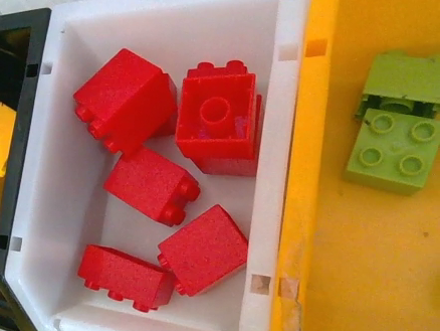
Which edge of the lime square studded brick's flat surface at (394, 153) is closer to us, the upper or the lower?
the lower edge

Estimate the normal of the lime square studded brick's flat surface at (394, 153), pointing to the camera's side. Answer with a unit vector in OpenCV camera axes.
(-0.16, -0.26, -0.95)

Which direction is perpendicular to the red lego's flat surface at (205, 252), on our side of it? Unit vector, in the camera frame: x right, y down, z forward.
(-0.16, -0.23, -0.96)

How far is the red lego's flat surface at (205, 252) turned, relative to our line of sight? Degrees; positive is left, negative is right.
11

